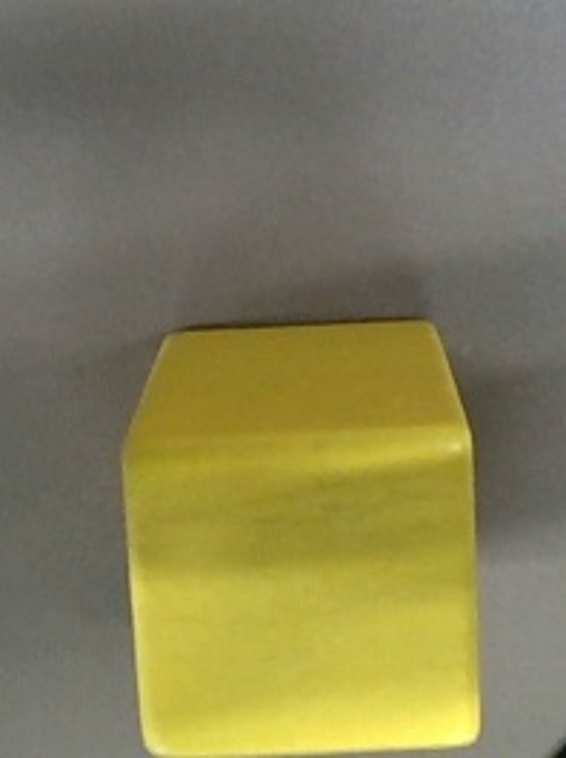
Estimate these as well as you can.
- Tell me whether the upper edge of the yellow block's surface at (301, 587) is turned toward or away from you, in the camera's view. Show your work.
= Normal (right, down, forward): x=-0.04, y=0.34, z=-0.94
Result: Toward
